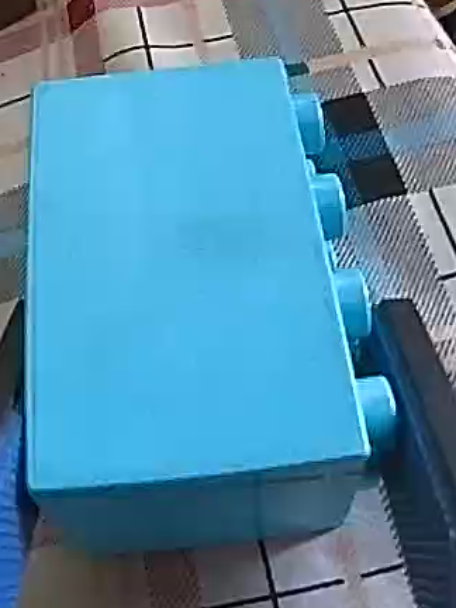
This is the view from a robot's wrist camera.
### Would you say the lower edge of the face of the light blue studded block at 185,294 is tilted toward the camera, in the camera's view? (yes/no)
yes

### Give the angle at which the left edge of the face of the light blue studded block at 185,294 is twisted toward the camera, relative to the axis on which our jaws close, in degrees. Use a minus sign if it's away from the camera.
-5

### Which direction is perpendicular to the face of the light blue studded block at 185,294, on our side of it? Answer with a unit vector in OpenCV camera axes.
(-0.06, -0.49, -0.87)

